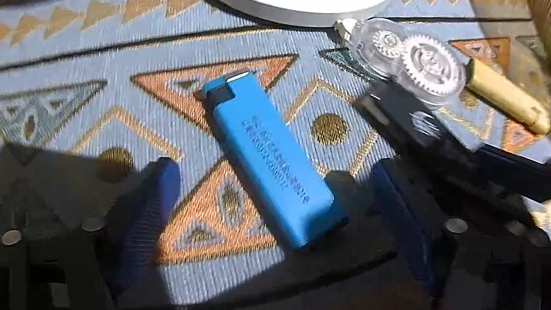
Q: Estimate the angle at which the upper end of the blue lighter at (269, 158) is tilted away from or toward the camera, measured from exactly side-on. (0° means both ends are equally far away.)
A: 14 degrees away
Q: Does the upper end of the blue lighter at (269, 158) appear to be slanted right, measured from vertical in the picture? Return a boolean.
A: False
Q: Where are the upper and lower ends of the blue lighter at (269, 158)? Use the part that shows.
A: (218, 76) and (322, 238)
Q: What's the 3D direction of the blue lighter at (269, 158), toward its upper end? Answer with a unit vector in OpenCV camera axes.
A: [-0.53, -0.82, 0.22]
